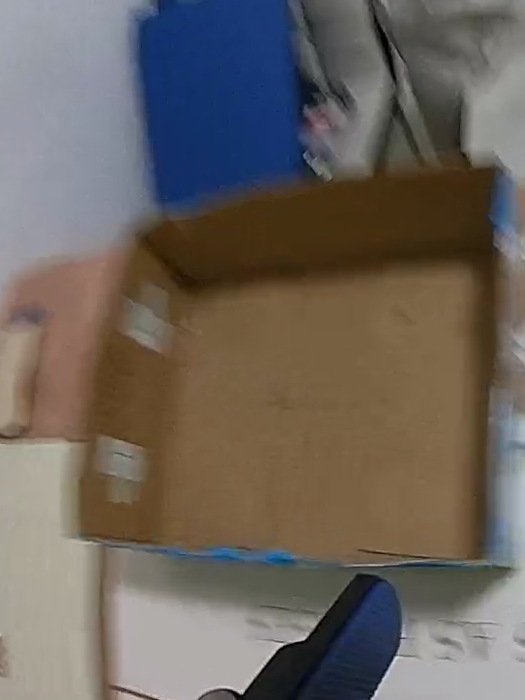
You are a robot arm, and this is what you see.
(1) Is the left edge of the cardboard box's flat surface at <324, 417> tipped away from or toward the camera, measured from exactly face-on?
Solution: Away.
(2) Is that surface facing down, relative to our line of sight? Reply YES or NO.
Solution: NO
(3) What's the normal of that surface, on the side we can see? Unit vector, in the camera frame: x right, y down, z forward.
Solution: x=-0.52, y=-0.37, z=-0.77
